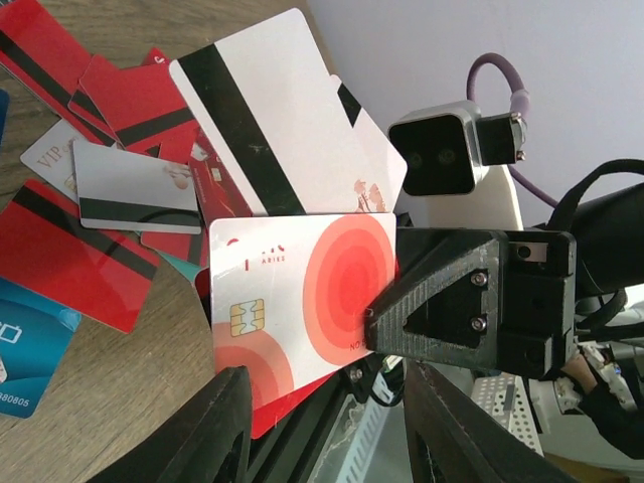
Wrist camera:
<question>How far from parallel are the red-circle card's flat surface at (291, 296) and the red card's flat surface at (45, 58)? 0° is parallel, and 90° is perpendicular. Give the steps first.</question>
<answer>Normal (right, down, forward): x=0.74, y=0.06, z=-0.67
Other normal: x=0.82, y=-0.28, z=-0.50
Result: 22 degrees</answer>
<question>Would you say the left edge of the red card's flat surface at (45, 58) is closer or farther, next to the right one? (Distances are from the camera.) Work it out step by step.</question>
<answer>Normal (right, down, forward): x=0.82, y=-0.28, z=-0.50
Result: Closer</answer>
